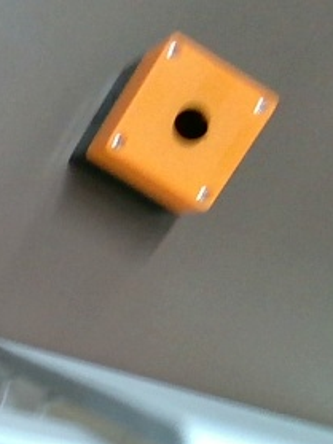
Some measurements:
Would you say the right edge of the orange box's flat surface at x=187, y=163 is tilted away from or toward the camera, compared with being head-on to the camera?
Away
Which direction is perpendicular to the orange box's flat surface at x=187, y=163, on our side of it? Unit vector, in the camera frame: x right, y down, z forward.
(0.45, -0.02, -0.89)
